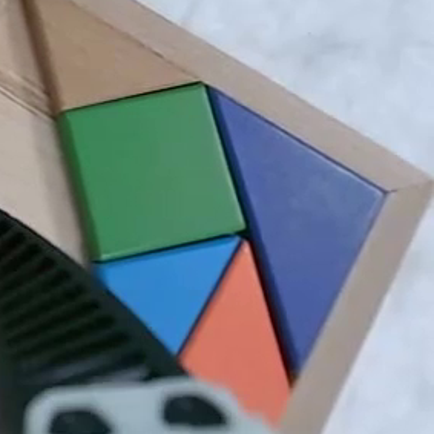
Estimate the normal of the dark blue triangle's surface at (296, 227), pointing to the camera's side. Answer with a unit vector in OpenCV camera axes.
[0.39, -0.04, -0.92]
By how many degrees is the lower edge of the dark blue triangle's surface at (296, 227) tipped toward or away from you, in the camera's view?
toward by 2 degrees
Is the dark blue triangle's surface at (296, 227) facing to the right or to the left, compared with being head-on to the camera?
right
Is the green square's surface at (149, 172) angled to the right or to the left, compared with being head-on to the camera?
right
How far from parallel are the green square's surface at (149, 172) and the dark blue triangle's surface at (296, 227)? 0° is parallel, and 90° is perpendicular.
2 degrees
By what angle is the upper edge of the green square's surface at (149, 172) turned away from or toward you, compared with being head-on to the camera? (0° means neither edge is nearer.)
away by 6 degrees
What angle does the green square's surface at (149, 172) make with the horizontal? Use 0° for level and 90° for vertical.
1 degree
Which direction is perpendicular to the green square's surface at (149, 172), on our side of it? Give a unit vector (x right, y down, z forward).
[0.36, -0.05, -0.93]
